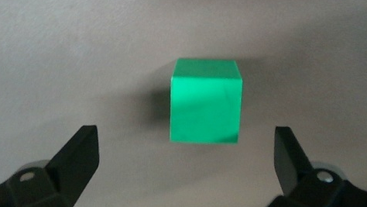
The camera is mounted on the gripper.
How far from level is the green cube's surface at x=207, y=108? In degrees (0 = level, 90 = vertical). 2 degrees
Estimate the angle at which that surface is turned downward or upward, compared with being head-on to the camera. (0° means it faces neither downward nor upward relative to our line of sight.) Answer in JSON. {"direction": "down", "degrees": 23}
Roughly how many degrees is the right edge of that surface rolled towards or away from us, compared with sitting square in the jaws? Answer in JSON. {"direction": "towards", "degrees": 2}
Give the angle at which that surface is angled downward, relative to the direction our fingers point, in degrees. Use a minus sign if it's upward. 3
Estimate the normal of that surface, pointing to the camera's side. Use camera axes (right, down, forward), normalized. (-0.10, 0.37, -0.92)
